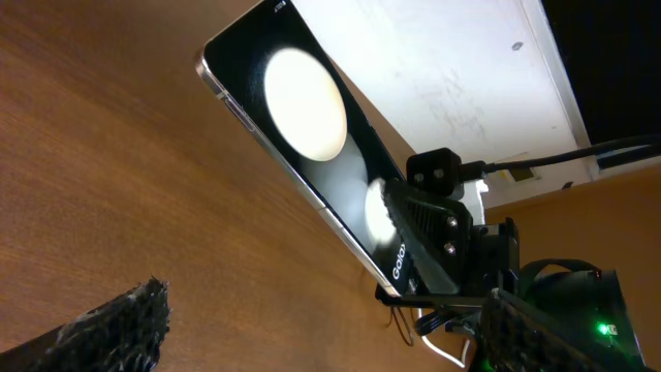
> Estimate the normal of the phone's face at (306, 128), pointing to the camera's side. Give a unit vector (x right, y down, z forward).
[0.73, -0.13, -0.67]
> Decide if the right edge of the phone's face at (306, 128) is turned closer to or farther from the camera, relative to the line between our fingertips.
farther from the camera
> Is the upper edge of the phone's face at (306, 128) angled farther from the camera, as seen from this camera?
yes
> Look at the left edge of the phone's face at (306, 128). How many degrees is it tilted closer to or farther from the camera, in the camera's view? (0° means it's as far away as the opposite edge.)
closer to the camera by 45 degrees
